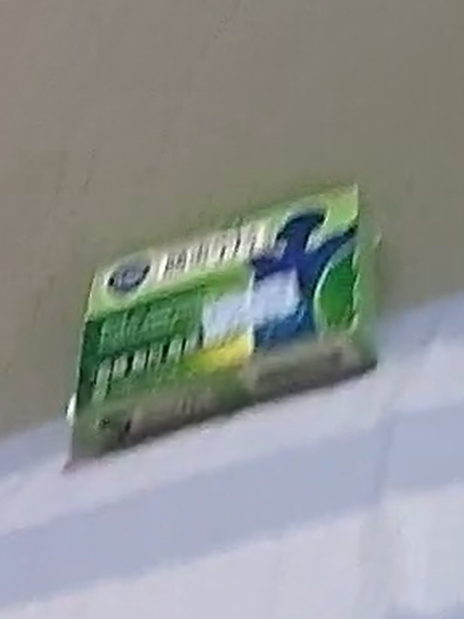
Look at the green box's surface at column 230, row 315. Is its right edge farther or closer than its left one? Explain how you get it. Normal (right, down, forward): [-0.40, -0.65, -0.65]
Result: Closer
